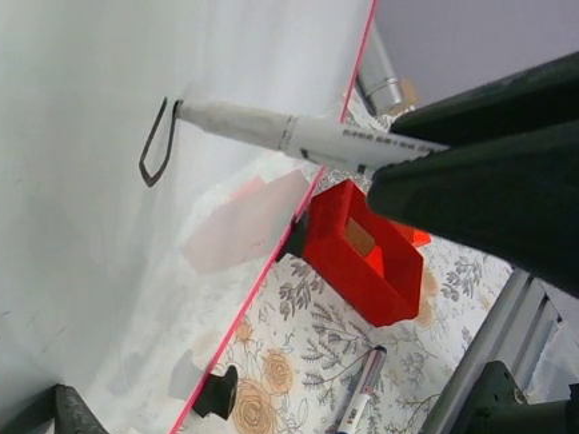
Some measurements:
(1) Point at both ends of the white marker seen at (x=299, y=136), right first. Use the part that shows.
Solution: (x=438, y=166) and (x=178, y=110)
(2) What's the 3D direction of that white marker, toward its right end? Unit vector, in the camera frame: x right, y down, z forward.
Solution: x=0.94, y=0.32, z=-0.14
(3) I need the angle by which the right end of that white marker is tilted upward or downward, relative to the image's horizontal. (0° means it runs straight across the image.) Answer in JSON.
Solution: {"direction": "down", "degrees": 12}
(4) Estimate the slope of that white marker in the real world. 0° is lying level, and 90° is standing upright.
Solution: 42°
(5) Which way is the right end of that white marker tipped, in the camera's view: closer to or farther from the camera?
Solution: closer
